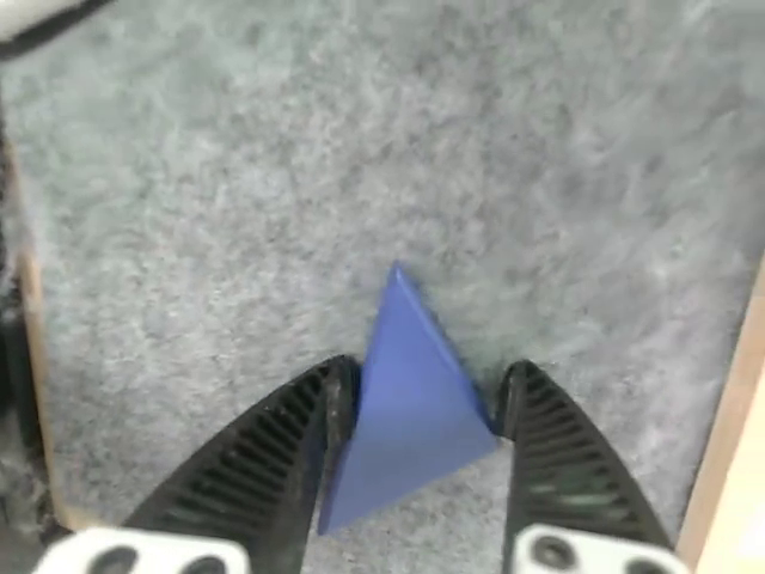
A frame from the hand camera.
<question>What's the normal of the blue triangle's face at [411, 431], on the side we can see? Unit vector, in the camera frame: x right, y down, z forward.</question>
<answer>x=-0.03, y=0.34, z=-0.94</answer>
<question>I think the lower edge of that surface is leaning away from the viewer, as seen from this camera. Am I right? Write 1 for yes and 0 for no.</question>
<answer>1</answer>
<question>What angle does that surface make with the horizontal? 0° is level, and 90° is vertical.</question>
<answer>4 degrees</answer>
